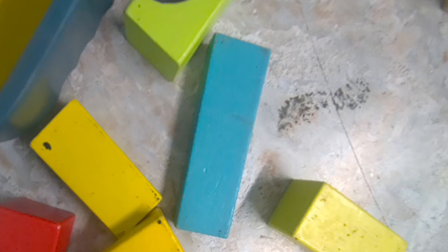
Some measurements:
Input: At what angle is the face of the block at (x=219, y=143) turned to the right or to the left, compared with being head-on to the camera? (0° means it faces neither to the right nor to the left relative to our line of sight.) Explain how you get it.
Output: Normal (right, down, forward): x=0.26, y=-0.10, z=-0.96
Result: Right by 14 degrees
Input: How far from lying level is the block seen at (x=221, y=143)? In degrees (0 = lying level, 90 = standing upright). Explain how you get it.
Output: Ends: upper (x=245, y=38); lower (x=201, y=233)
Axis, lower to upper (right, down, forward): x=0.22, y=-0.96, z=0.15
Up: x=0.26, y=-0.10, z=-0.96
Result: 0 degrees
